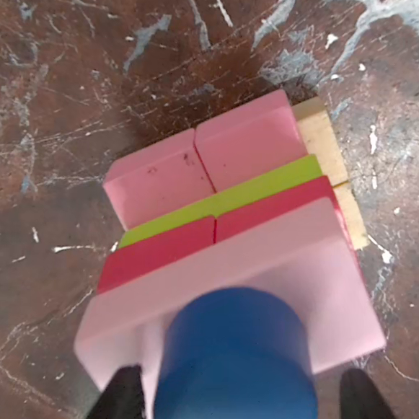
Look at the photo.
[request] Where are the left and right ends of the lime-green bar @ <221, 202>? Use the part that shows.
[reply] <118, 241> and <319, 165>
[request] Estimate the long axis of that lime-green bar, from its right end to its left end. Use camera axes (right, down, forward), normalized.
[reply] x=-0.90, y=0.31, z=0.32
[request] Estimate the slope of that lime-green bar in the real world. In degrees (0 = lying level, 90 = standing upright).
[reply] 6°
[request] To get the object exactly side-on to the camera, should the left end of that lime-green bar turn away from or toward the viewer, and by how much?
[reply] Turn it toward the viewer by 18°
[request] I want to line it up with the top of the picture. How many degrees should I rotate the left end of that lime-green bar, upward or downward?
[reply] Turn it up by 21°
